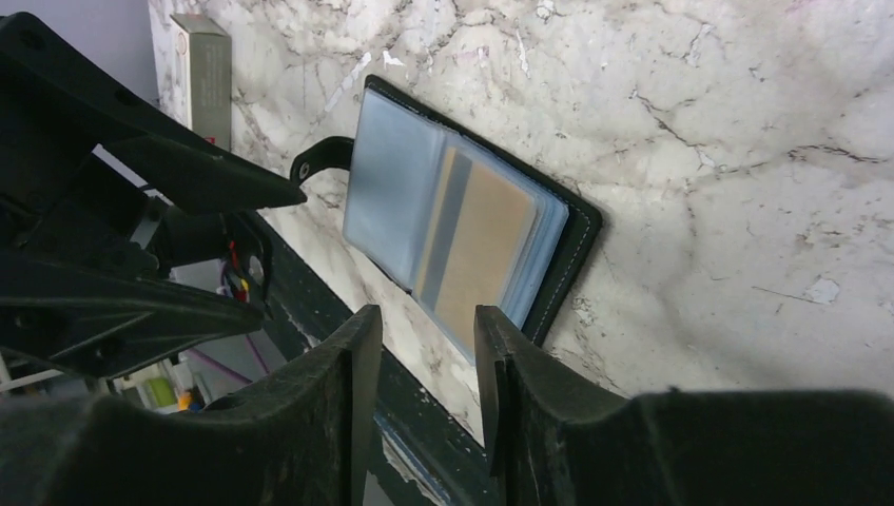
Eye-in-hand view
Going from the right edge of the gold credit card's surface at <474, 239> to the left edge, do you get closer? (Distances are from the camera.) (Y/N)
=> N
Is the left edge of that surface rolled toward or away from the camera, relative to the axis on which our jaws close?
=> Away
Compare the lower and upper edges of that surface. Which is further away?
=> Lower
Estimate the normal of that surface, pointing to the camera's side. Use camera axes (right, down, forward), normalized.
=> (-0.76, 0.19, -0.62)
